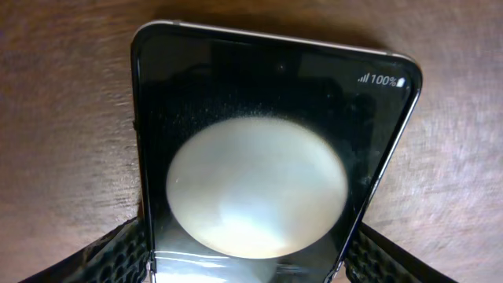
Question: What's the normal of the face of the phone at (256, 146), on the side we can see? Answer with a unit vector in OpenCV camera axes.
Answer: (0.00, 0.38, -0.93)

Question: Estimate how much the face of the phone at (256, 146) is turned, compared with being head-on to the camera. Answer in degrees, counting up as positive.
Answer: -23

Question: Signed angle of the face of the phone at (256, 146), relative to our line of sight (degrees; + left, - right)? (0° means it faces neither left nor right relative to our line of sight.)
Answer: -1

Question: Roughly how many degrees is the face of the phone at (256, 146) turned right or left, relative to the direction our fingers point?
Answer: 0°

